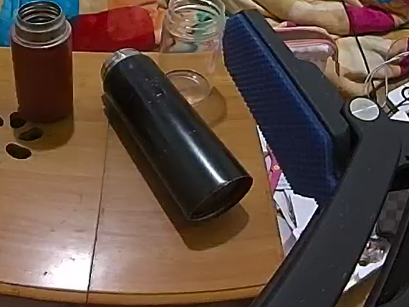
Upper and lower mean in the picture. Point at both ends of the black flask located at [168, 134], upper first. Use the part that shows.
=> [112, 54] and [224, 212]
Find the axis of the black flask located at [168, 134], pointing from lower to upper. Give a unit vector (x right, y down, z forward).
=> (-0.53, -0.71, 0.46)
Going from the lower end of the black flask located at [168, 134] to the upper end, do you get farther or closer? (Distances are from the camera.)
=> farther
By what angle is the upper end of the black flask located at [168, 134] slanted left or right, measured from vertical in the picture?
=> left by 35 degrees
